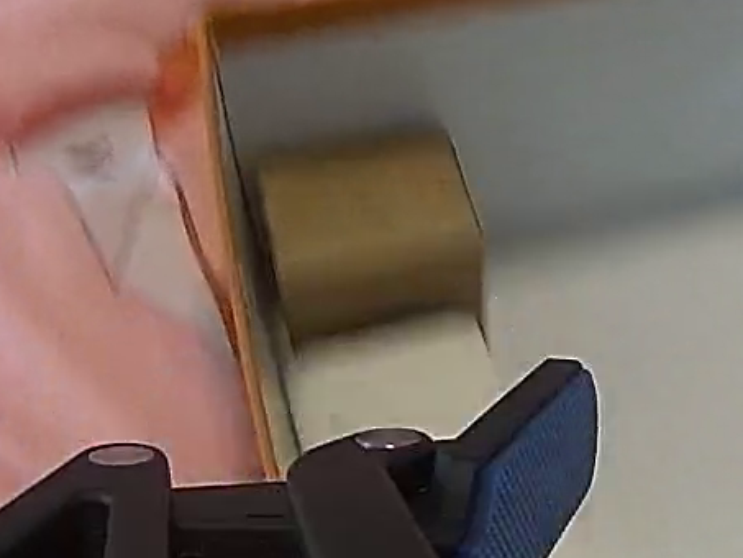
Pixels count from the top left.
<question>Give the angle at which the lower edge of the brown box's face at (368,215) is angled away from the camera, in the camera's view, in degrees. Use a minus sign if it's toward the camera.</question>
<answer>-38</answer>
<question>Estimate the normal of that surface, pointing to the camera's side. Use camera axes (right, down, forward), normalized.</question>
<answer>(-0.03, -0.57, -0.82)</answer>
